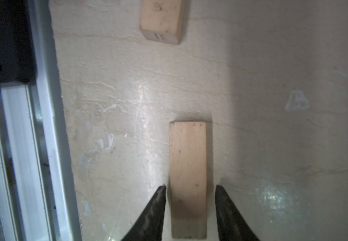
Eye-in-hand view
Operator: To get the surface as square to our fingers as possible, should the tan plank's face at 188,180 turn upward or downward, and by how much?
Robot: turn it down by 24 degrees
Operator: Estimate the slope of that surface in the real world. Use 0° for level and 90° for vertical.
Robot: 0 degrees
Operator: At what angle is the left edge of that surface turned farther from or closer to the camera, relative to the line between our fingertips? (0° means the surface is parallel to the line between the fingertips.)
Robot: farther by 3 degrees
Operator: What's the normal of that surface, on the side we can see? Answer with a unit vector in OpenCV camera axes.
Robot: x=-0.16, y=0.07, z=-0.99
